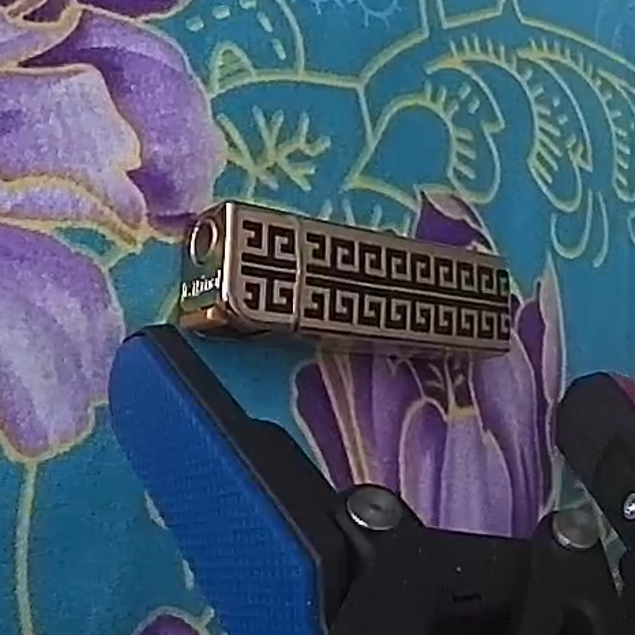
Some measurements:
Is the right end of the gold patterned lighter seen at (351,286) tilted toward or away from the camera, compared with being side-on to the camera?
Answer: away
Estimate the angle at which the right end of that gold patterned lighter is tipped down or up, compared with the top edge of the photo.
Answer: down by 8 degrees
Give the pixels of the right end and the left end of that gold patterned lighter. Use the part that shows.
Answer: (517,308) and (183,260)
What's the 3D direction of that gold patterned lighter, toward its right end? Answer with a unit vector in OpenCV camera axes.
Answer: x=0.77, y=0.11, z=0.62
